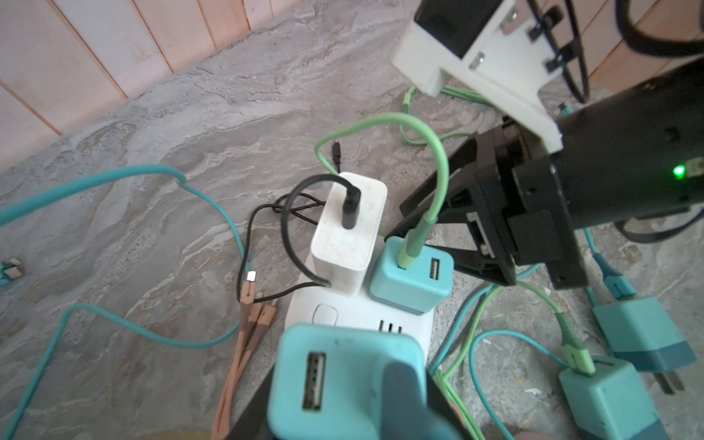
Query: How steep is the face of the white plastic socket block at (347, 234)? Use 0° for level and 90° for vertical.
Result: 1 degree.
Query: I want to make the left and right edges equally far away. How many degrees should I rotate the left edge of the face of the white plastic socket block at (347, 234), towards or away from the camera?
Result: Turn it away from the camera by 5 degrees.
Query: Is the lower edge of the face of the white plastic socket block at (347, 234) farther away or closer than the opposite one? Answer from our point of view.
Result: Closer.
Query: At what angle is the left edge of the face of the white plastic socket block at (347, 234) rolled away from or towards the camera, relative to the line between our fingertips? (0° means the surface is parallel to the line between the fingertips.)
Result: Towards by 4 degrees.
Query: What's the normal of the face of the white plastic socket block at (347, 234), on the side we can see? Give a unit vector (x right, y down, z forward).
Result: x=0.10, y=-0.45, z=-0.89
